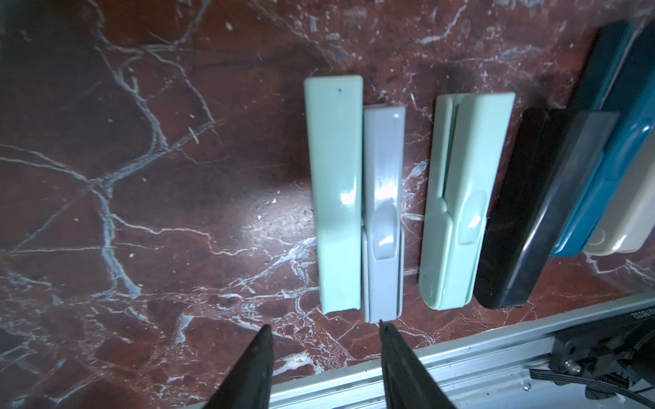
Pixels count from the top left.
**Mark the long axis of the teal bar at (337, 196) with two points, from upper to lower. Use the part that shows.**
(332, 76) and (341, 312)

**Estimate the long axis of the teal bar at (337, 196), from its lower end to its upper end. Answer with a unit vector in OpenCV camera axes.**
x=-0.05, y=-0.91, z=-0.41

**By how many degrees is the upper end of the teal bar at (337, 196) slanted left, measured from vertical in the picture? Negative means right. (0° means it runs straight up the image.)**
2

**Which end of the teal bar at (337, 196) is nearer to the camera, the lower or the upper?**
Upper

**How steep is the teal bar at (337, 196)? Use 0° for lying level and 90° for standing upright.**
3 degrees

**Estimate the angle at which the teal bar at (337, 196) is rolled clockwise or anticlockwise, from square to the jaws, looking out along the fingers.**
3 degrees anticlockwise

